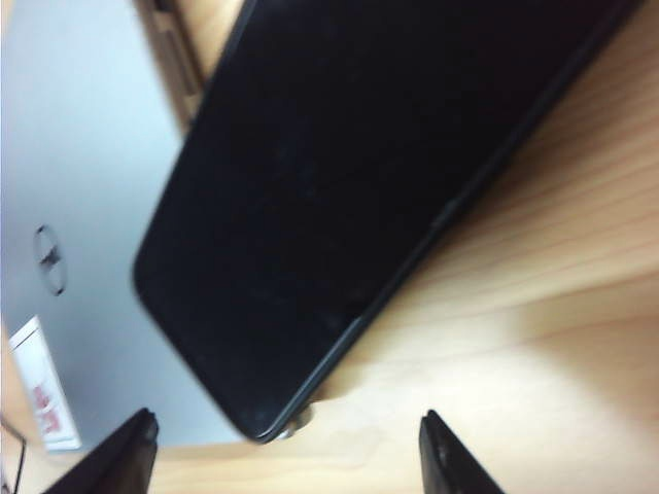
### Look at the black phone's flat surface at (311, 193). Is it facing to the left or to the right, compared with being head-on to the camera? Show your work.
Normal (right, down, forward): x=-0.53, y=0.13, z=-0.84
Result: Left.

